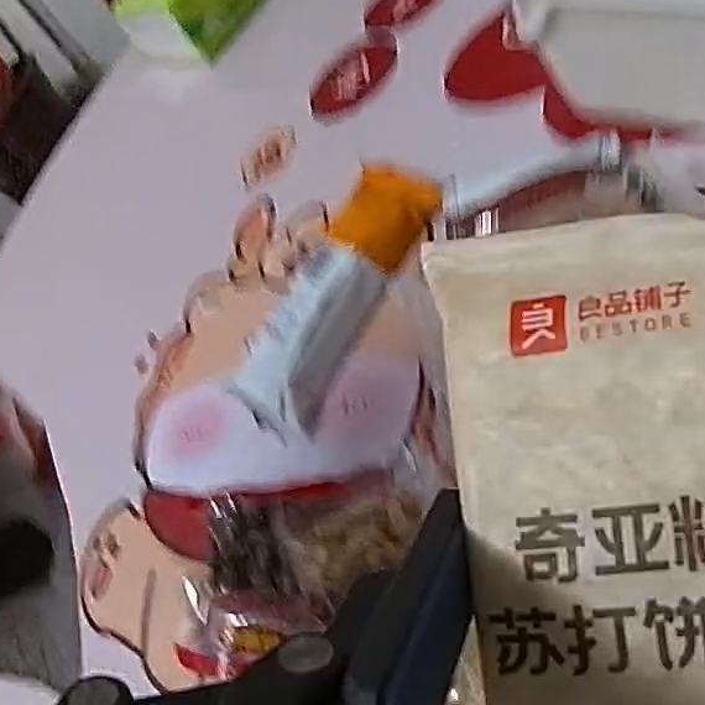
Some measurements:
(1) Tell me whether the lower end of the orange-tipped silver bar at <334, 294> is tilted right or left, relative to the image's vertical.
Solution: left
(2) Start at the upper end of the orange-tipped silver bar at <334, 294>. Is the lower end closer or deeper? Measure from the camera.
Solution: closer
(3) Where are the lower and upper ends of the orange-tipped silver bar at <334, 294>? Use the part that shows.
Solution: <262, 425> and <412, 166>
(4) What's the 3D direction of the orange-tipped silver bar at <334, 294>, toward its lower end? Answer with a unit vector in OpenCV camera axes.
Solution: [-0.49, 0.86, -0.12]
